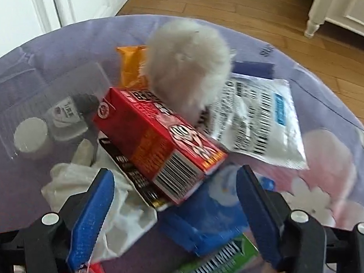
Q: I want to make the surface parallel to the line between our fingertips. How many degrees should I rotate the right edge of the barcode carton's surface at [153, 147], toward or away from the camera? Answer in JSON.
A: {"turn": "away", "degrees": 27}
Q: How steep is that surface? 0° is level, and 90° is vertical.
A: 43 deg
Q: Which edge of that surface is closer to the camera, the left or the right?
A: Right
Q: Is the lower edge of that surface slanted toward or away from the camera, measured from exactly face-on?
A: Away
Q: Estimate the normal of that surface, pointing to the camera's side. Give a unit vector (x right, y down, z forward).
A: (-0.42, 0.11, -0.90)
